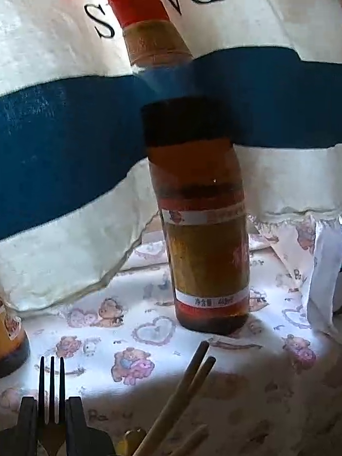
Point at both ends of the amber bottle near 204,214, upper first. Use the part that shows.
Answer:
179,98 and 211,333
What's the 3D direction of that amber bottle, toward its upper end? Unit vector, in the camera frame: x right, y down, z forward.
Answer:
[-0.12, -0.98, -0.17]
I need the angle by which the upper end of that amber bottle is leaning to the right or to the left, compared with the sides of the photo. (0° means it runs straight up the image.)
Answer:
to the left by 8°
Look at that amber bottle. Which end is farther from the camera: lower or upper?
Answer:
the lower end
